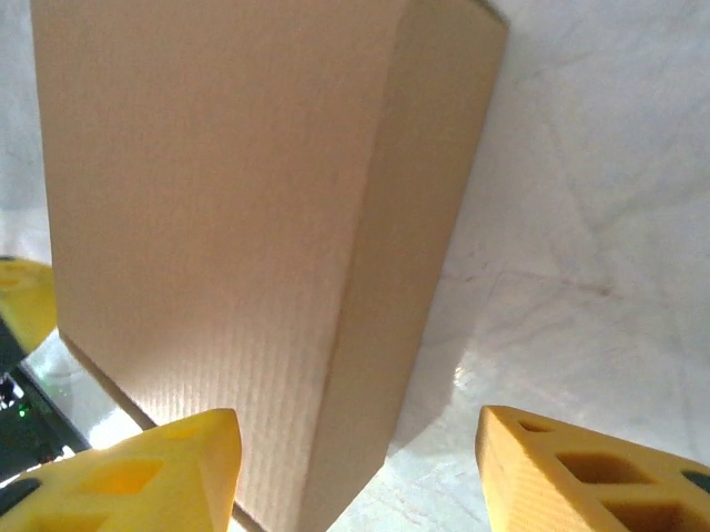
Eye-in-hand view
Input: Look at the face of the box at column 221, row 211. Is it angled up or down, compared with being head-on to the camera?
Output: Down.
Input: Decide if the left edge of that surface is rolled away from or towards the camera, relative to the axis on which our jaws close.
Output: Away.
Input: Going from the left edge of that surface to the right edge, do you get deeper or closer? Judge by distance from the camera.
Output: Closer.
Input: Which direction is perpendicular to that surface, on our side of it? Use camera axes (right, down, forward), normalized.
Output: (-0.57, 0.21, -0.79)
